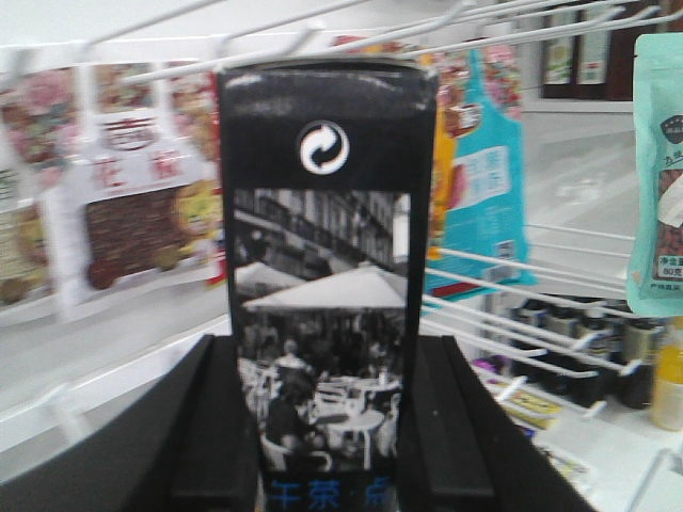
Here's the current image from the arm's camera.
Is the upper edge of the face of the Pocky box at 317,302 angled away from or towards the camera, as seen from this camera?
towards the camera
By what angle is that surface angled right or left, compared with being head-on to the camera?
1 degree right
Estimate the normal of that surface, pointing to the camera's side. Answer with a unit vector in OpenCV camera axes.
(0.06, 0.32, -0.95)
